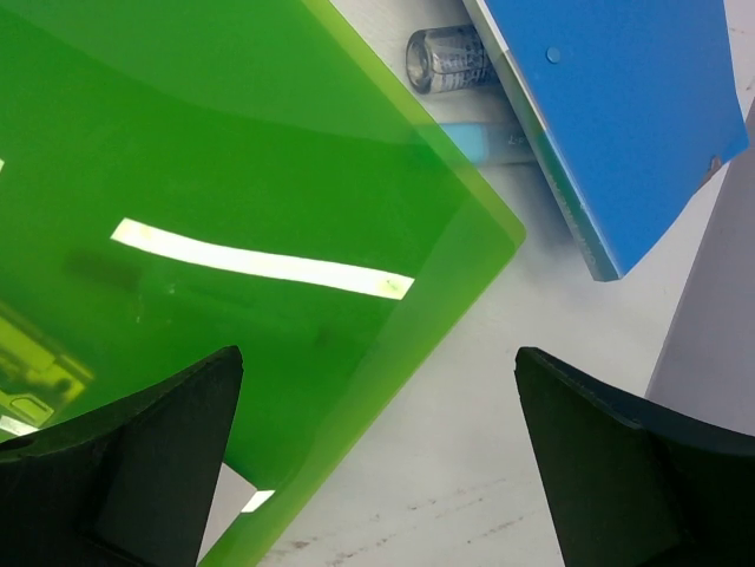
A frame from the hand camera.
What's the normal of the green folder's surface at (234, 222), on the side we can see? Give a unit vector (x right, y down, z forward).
x=0.36, y=0.02, z=-0.93
